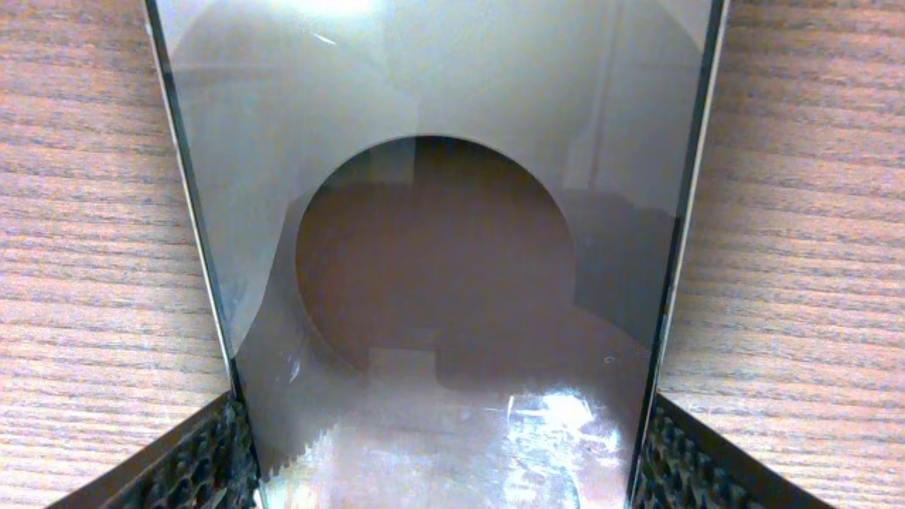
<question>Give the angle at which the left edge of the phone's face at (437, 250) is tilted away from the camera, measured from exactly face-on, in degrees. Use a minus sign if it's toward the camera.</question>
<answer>2</answer>
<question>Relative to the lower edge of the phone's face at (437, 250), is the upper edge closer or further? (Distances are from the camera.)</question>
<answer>Closer</answer>
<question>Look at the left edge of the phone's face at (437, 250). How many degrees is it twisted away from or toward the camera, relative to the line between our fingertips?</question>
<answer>Toward the camera by 1 degree</answer>
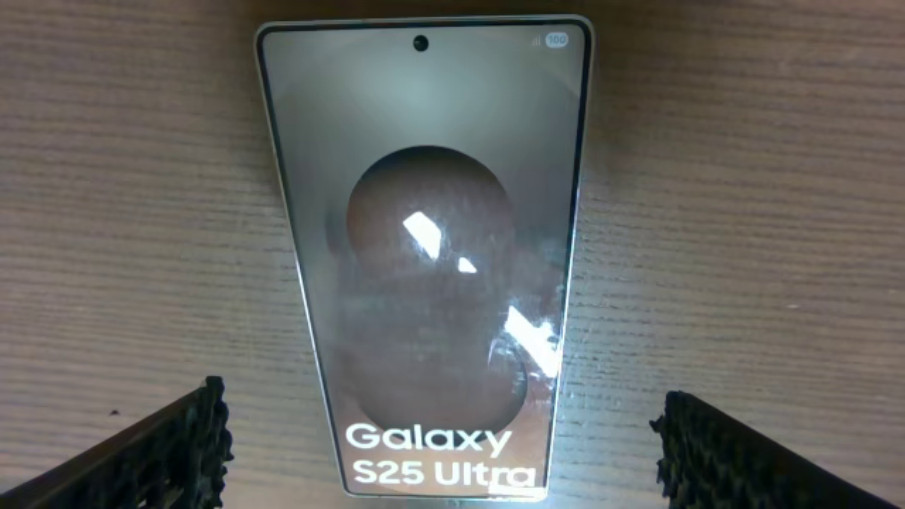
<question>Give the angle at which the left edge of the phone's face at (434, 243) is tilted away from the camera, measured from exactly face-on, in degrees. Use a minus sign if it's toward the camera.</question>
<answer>3</answer>
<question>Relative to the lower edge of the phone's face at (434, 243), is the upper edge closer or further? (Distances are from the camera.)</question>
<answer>Closer</answer>
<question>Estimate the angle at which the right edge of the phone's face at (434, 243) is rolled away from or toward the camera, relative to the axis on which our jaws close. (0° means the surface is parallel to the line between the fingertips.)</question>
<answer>0 degrees</answer>
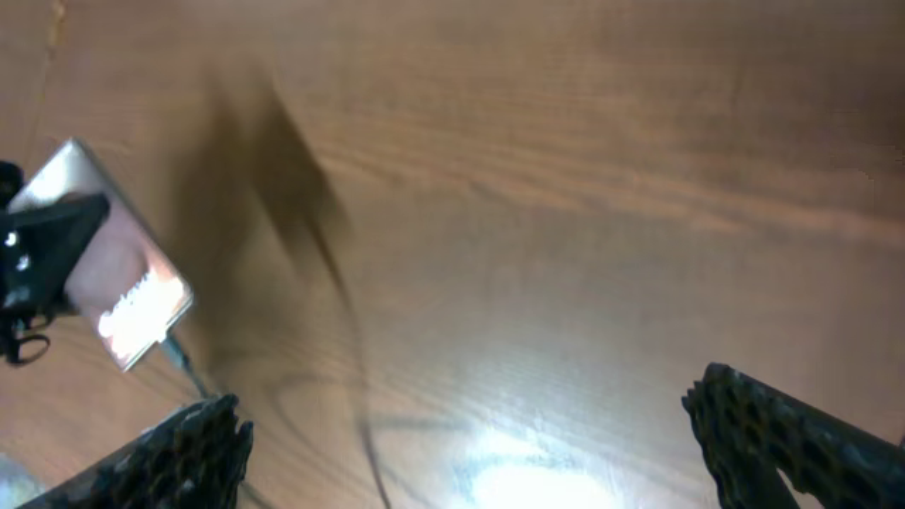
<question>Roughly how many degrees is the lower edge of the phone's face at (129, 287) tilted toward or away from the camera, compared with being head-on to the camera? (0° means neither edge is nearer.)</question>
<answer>0 degrees</answer>
